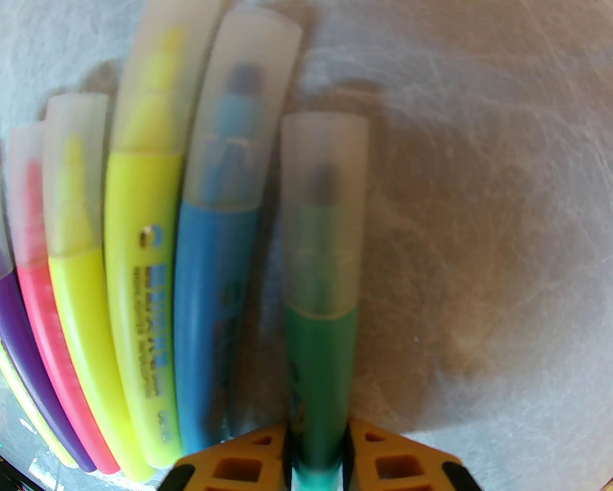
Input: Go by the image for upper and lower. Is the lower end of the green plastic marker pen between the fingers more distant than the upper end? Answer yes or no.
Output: Yes.
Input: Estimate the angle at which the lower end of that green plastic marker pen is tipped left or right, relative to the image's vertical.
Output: Left by 2°.
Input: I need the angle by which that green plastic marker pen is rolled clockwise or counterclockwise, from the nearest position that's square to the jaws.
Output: Clockwise by 1°.
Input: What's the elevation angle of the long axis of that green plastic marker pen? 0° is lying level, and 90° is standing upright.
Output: 3°.
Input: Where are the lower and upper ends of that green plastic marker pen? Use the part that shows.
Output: x=313, y=490 and x=326, y=112
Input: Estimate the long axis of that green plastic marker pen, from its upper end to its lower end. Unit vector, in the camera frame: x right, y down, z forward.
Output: x=-0.01, y=0.97, z=0.26
